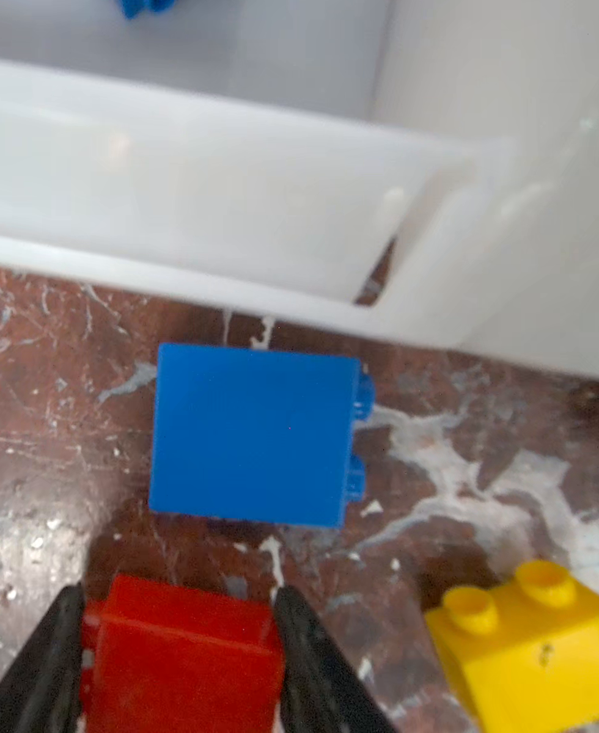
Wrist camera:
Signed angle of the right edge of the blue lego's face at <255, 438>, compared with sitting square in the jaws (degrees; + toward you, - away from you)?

5

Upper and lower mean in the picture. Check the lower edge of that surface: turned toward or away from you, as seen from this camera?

Away from me.

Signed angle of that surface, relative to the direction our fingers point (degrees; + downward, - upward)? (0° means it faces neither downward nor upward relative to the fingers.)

-22

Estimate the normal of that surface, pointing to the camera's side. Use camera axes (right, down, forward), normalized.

[0.22, 0.09, -0.97]

